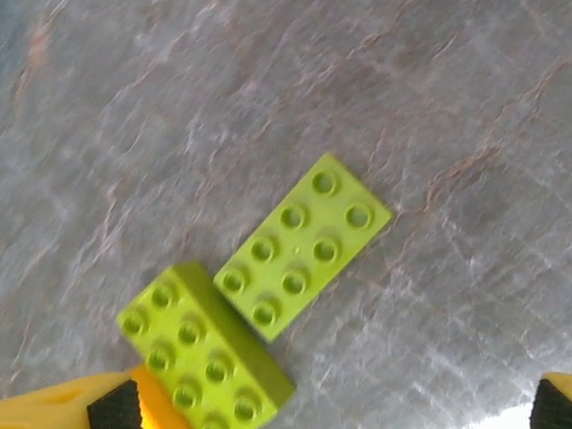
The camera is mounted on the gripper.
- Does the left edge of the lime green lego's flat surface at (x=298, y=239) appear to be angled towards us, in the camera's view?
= No.
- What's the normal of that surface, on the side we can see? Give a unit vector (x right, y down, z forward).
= [-0.35, 0.04, -0.93]
